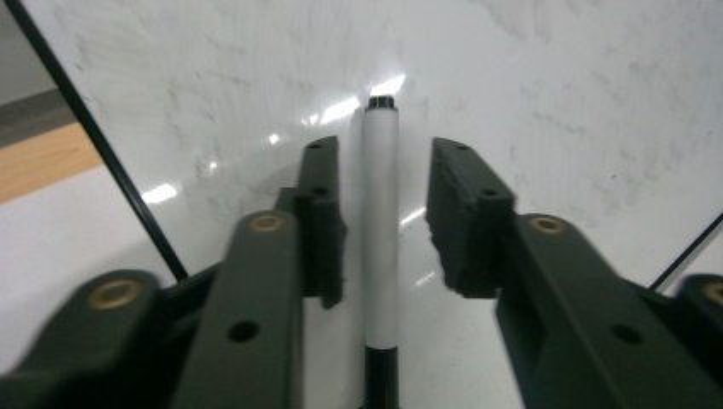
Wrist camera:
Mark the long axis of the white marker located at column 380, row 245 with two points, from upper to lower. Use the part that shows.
column 381, row 96 and column 380, row 408

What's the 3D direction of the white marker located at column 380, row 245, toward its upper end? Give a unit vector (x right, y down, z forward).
x=0.00, y=-1.00, z=0.03

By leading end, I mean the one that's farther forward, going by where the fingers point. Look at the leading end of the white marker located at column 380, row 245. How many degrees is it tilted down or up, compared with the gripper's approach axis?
71° up

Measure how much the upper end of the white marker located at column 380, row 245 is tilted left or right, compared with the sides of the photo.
0°

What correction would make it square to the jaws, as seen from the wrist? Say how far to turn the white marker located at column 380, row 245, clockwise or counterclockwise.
0°

